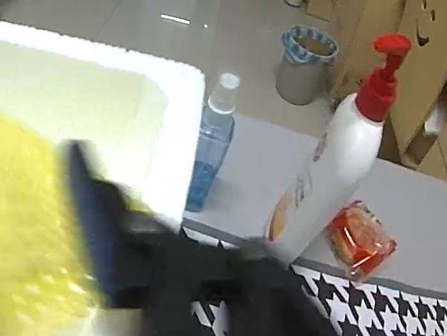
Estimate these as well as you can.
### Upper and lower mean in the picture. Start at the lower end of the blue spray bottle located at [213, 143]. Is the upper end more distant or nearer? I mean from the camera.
nearer

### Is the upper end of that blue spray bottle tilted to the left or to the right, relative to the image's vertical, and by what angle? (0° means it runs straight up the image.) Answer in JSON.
{"direction": "right", "degrees": 16}

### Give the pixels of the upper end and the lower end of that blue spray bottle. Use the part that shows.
[230, 72] and [191, 212]

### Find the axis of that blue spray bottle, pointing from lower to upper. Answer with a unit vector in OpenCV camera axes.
[0.24, -0.74, -0.63]

